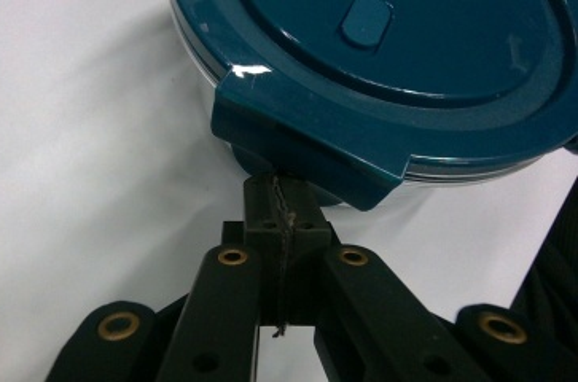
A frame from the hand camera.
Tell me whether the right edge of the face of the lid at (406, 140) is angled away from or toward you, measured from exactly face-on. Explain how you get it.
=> Normal (right, down, forward): [0.21, -0.33, -0.92]
Result: away from me
